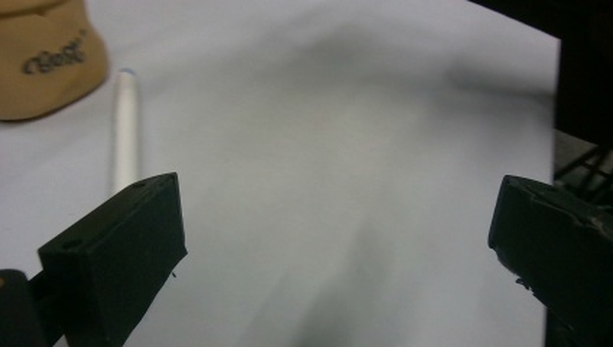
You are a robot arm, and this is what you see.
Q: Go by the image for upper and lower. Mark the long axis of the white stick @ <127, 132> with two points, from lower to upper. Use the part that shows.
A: <126, 192> and <128, 69>
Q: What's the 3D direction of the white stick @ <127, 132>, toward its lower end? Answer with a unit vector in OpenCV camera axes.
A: [0.31, 0.78, -0.55]
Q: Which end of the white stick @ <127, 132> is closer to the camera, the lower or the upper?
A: lower
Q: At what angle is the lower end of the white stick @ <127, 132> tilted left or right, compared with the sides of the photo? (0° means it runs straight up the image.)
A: left by 1 degree
